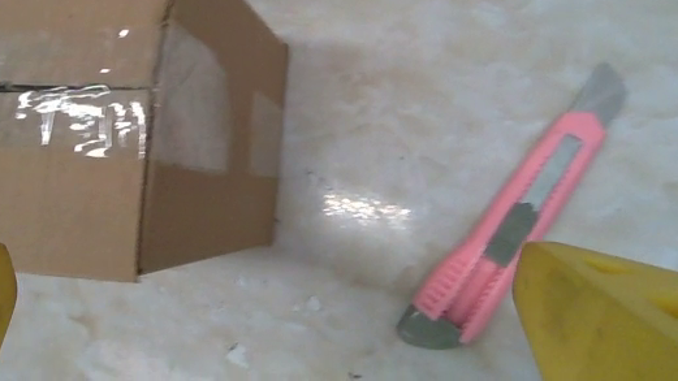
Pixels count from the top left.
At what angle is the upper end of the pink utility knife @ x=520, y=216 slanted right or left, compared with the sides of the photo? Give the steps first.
Ends: upper x=621, y=71; lower x=421, y=355
Result: 35° right
